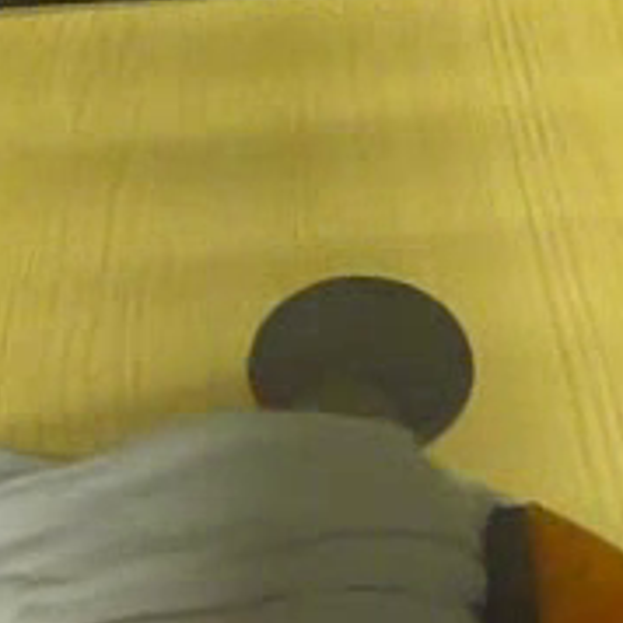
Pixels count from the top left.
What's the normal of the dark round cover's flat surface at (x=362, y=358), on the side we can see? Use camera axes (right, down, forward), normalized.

[-0.04, -0.40, -0.91]

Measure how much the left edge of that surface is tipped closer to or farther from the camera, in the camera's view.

0 degrees

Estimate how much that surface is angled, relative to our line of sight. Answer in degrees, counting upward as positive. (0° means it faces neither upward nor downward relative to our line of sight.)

21

